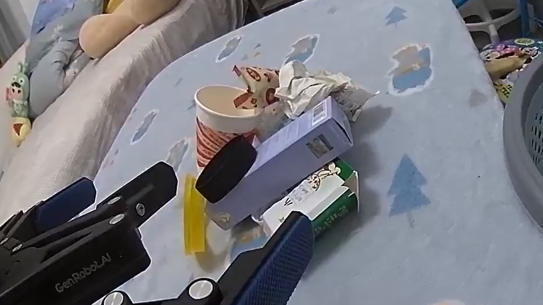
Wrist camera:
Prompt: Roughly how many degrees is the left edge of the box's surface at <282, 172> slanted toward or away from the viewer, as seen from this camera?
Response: away by 5 deg

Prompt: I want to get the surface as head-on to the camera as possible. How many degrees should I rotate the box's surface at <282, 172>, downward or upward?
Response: turn it up by 33 deg

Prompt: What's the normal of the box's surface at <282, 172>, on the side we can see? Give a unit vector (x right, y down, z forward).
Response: [-0.11, 0.50, -0.86]

